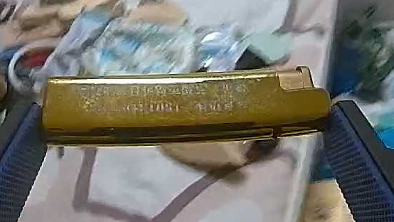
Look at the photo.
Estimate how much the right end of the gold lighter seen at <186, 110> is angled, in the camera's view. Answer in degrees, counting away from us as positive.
2
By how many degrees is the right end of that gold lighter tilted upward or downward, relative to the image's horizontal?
Up by 2°.
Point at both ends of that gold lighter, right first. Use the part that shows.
<329, 100> and <42, 111>
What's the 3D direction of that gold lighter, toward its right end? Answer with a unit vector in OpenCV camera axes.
[1.00, -0.04, 0.05]
